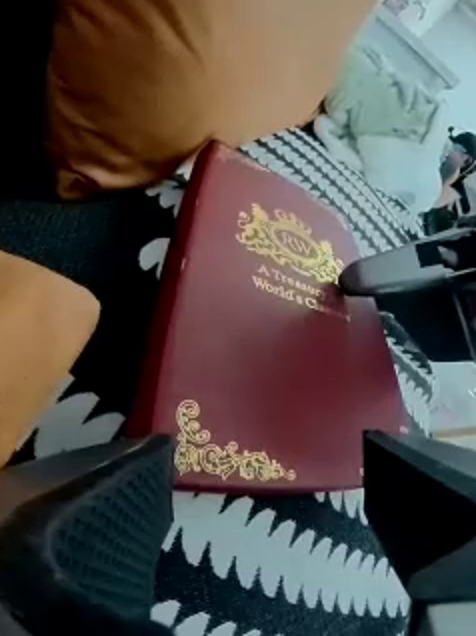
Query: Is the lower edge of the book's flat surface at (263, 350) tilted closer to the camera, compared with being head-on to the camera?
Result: Yes.
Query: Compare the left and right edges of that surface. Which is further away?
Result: The right edge.
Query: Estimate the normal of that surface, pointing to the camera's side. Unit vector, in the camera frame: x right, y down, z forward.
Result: x=0.48, y=-0.42, z=-0.77
